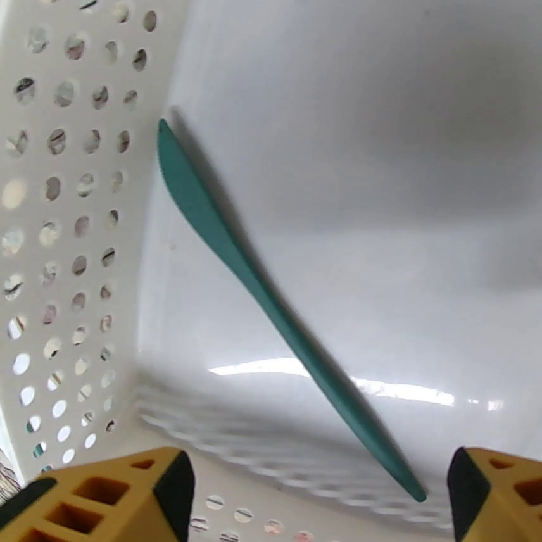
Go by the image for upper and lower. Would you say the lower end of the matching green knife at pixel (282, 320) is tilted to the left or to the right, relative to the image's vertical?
To the right

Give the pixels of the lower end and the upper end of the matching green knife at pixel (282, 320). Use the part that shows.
(428, 497) and (149, 127)

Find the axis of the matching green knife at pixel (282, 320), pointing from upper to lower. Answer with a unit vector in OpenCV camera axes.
[0.59, 0.81, 0.00]

